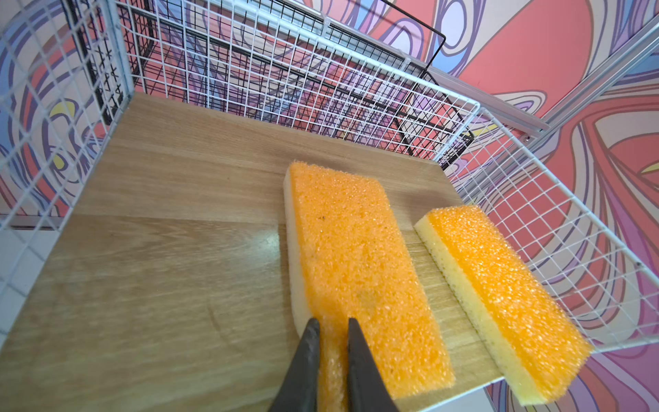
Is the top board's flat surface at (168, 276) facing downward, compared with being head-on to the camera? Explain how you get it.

Normal (right, down, forward): x=0.38, y=-0.61, z=-0.69
Result: no

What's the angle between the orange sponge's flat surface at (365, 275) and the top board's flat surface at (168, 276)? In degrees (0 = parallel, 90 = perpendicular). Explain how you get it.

Normal (right, down, forward): x=0.43, y=-0.60, z=-0.68
Other normal: x=0.38, y=-0.61, z=-0.69
Result: 3°

